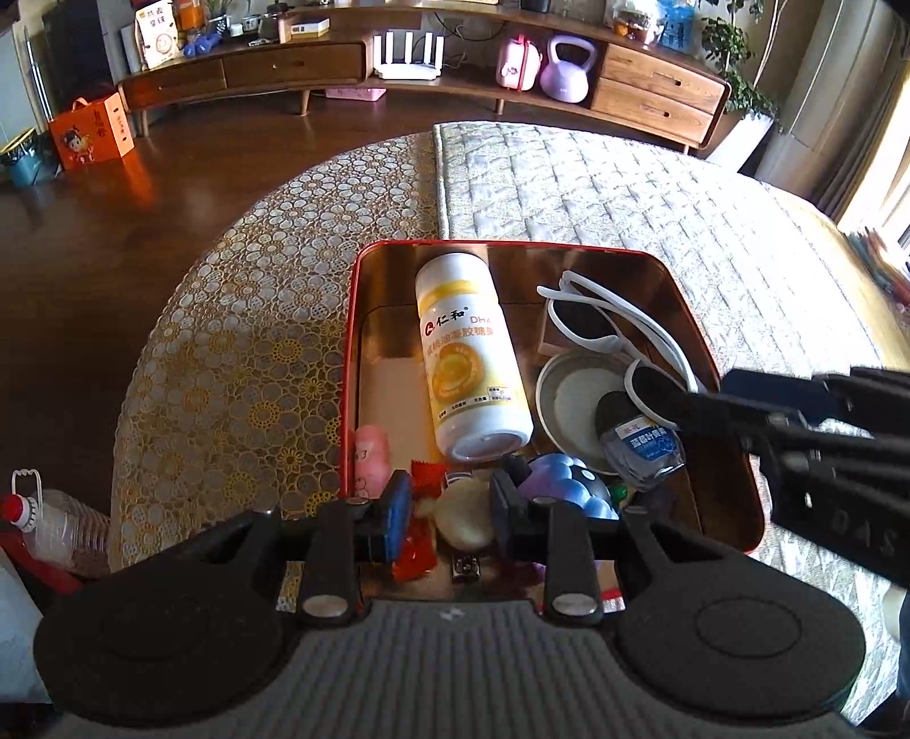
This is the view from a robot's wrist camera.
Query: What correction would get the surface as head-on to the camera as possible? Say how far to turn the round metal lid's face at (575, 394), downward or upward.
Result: turn it downward by 29°
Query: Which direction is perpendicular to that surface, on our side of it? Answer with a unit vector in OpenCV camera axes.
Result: x=0.06, y=-0.51, z=-0.86
